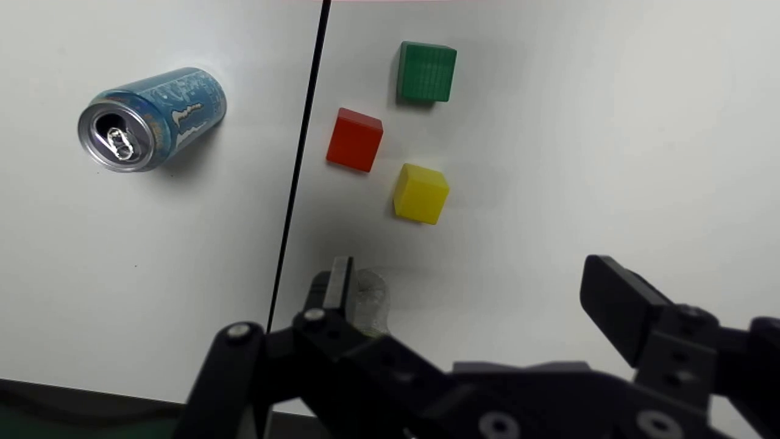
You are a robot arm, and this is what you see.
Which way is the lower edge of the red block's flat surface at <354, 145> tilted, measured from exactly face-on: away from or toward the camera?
away from the camera
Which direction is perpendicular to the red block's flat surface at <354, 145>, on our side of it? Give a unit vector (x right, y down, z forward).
(0.05, 0.48, -0.88)
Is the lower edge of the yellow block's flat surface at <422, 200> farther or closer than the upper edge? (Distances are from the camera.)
farther
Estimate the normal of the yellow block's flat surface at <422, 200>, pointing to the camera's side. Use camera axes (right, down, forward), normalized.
(0.05, 0.46, -0.89)
